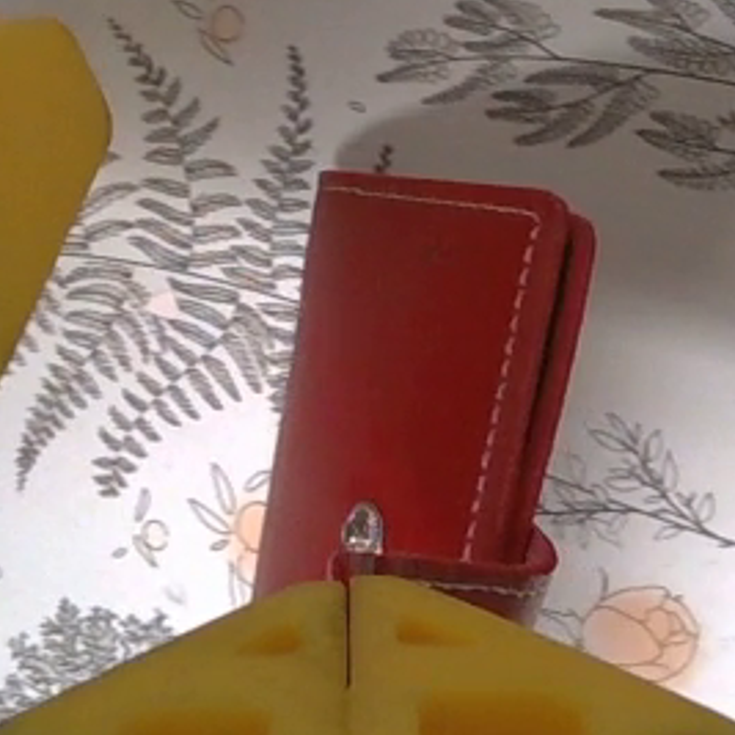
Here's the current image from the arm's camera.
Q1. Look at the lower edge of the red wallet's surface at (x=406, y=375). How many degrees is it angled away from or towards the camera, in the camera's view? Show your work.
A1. Normal (right, down, forward): (-0.78, -0.05, -0.63)
Result: Towards the camera by 4 deg.

